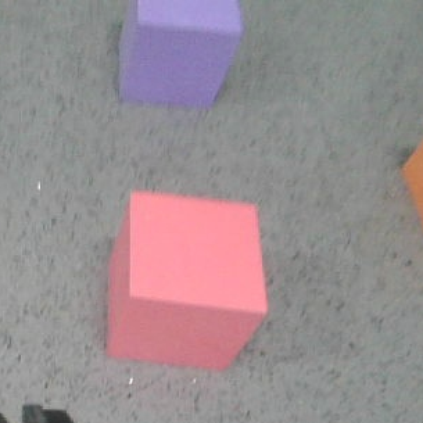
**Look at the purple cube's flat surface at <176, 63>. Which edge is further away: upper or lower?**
Lower

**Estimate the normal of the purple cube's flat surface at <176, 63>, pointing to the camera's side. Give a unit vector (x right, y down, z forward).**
[0.09, 0.77, -0.63]

